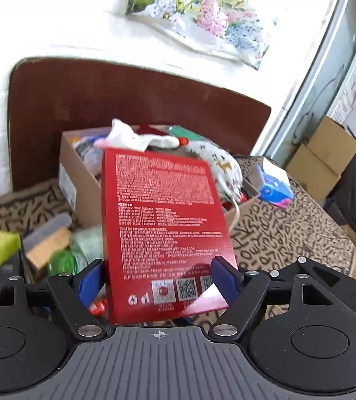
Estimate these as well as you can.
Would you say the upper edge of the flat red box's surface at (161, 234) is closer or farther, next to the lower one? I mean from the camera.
Farther
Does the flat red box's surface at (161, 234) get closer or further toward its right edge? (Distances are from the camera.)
Further
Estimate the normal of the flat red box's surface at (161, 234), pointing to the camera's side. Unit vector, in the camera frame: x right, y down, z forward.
x=0.38, y=-0.42, z=-0.83
